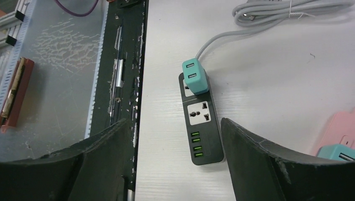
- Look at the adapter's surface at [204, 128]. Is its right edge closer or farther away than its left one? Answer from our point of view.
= Closer.
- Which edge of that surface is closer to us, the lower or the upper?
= The lower edge.
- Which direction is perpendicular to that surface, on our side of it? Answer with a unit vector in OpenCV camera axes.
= x=-0.33, y=-0.31, z=-0.89
